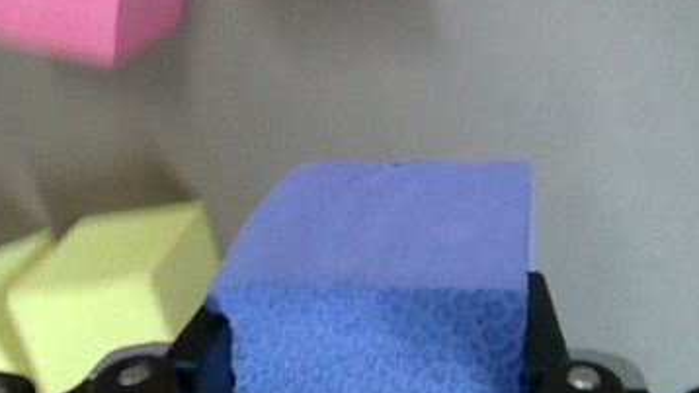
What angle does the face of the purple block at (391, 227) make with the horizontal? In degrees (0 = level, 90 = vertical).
88 degrees

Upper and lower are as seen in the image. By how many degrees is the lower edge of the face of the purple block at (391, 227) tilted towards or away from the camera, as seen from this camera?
towards by 63 degrees

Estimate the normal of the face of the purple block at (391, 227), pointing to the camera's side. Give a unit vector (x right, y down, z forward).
(-0.07, -0.90, -0.42)

